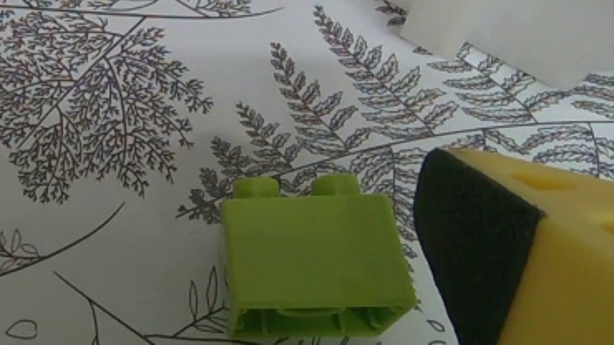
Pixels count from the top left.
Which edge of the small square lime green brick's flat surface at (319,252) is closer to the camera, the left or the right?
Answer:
the left edge
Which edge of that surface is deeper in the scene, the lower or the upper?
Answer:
the upper edge
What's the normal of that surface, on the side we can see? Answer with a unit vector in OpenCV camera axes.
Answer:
[0.12, -0.32, -0.94]
